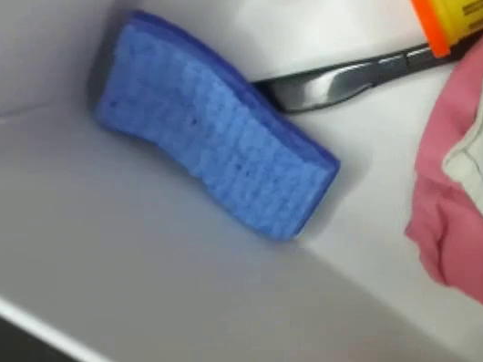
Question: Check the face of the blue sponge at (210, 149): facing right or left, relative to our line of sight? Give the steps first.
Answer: Normal (right, down, forward): [-0.44, 0.48, -0.76]
Result: Left

